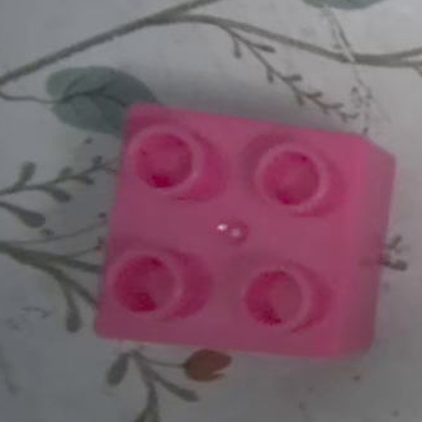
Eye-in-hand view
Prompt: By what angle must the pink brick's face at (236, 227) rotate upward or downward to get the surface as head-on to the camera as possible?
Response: Turn it 3° down

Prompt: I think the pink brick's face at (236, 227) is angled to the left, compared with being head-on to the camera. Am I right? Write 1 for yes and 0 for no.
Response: 1

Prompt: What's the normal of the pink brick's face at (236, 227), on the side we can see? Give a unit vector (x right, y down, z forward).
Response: [-0.34, -0.06, -0.94]

